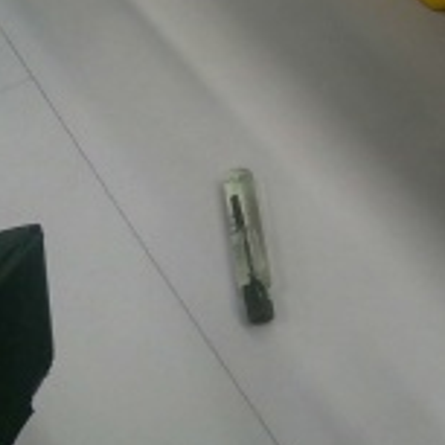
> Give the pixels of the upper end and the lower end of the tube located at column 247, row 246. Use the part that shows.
column 234, row 170 and column 260, row 324
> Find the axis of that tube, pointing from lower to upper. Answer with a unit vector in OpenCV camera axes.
(-0.13, -0.83, 0.54)
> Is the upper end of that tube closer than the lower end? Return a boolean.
False
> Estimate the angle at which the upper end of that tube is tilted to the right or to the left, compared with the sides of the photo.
To the left by 10°
